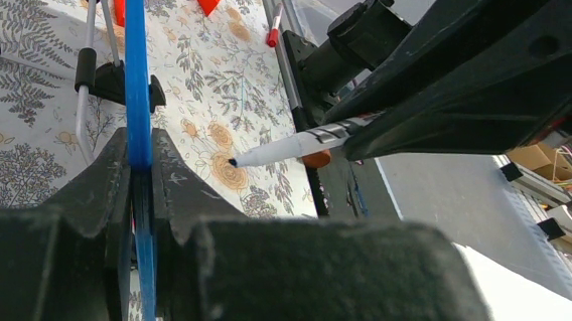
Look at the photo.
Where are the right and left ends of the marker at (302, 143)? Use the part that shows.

(381, 118) and (230, 166)

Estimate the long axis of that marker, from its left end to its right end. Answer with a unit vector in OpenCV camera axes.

x=0.86, y=-0.31, z=0.41

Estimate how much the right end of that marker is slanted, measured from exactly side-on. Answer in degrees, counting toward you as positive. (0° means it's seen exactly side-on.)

-27

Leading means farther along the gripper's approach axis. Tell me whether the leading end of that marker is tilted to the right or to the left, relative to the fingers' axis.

to the right

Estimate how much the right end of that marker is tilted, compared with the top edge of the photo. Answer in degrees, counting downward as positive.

-18

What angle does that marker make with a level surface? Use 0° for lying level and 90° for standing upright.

31°

